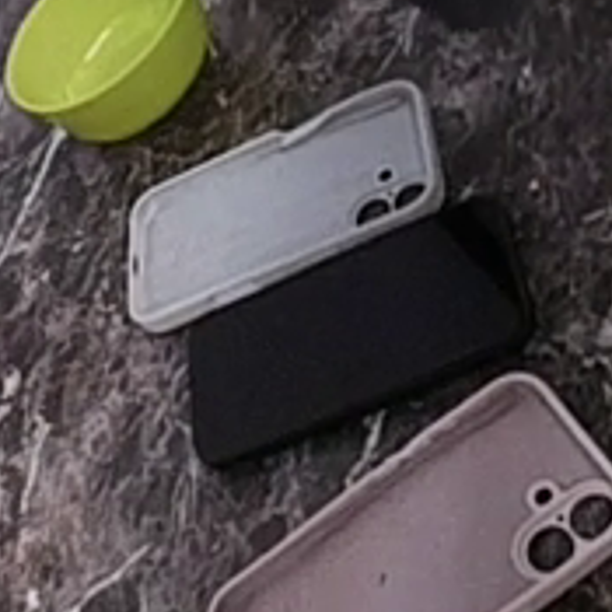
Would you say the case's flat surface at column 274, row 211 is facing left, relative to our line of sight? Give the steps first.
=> Normal (right, down, forward): [-0.50, -0.49, -0.71]
Result: Yes
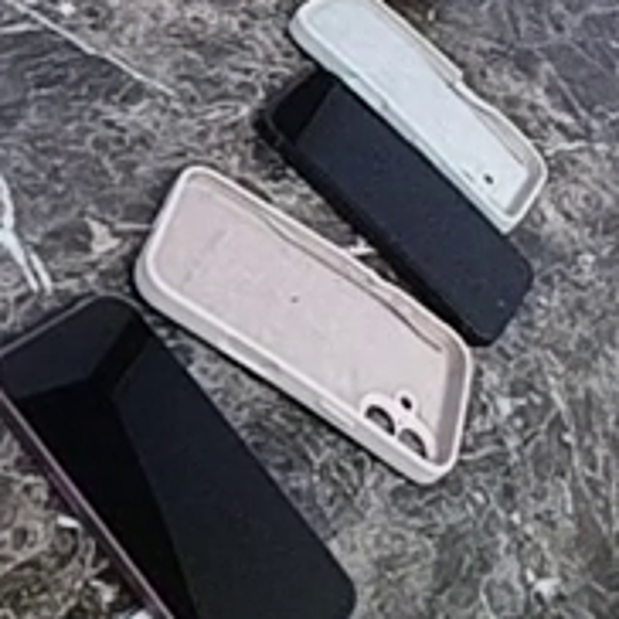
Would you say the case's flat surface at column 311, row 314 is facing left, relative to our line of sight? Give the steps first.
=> Normal (right, down, forward): [0.54, -0.53, -0.66]
Result: No
